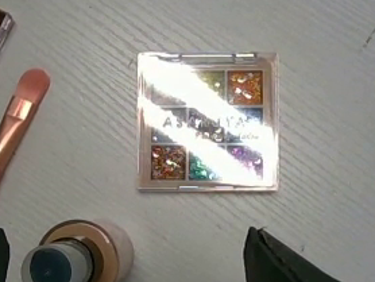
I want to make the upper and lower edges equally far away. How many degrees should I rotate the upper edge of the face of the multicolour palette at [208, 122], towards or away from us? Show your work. Normal (right, down, forward): [-0.03, -0.12, -0.99]
Result: Turn it towards us by 9 deg
